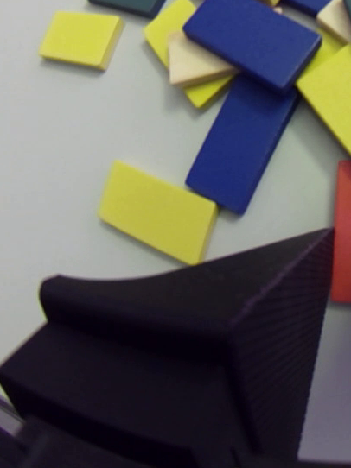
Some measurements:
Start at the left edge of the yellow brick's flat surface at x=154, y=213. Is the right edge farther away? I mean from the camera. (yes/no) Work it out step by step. Normal (right, down, forward): (-0.45, 0.02, -0.89)
Result: no
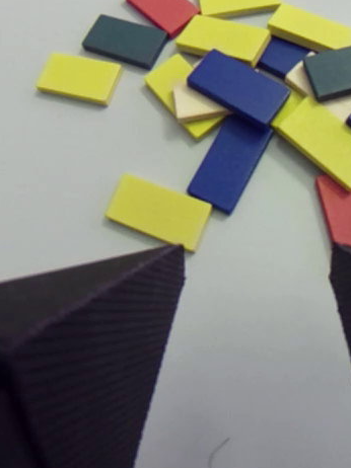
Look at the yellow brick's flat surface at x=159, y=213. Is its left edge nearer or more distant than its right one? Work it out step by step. Normal (right, down, forward): (-0.18, -0.19, -0.96)
Result: more distant
